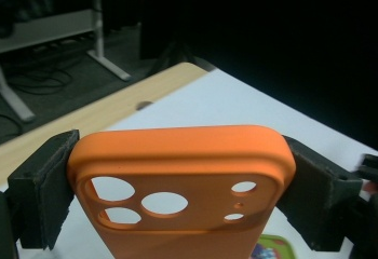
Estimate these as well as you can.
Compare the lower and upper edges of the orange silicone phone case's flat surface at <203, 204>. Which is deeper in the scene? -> The lower edge
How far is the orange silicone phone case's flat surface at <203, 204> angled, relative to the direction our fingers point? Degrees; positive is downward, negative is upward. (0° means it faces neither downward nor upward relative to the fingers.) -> 23
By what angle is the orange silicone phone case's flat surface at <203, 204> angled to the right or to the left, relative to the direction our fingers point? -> 4 degrees to the left
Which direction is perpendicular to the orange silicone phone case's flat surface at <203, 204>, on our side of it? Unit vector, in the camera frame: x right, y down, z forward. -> (0.07, 0.65, -0.75)
